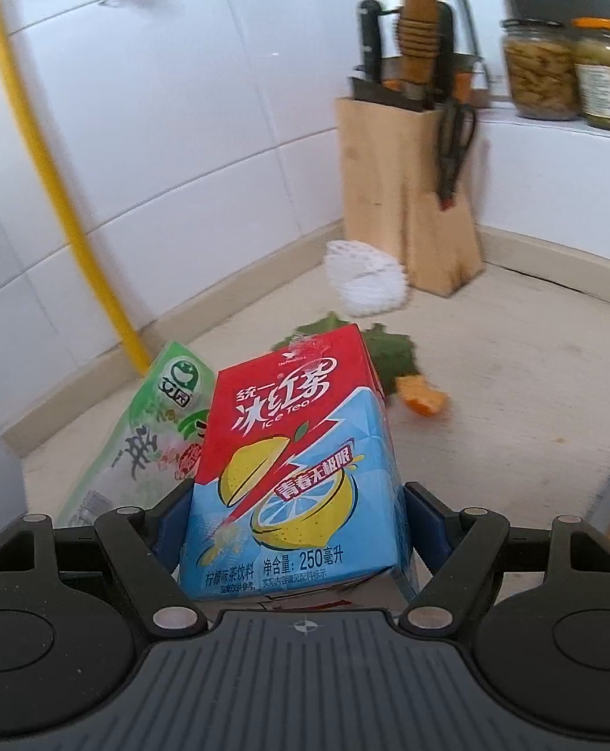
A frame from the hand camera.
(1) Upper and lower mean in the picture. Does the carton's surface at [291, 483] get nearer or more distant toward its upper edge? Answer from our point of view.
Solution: More distant.
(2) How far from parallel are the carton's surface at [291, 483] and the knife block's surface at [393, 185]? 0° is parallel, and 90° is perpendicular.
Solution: 84°.
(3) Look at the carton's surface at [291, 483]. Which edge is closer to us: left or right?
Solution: Right.
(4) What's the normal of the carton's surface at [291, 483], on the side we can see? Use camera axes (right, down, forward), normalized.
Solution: [-0.36, -0.73, -0.58]
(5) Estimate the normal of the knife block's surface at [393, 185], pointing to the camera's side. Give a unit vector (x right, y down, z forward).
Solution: [-0.75, 0.55, -0.38]
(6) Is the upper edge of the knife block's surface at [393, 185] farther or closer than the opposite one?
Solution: Closer.
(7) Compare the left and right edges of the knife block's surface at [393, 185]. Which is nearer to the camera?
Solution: Right.
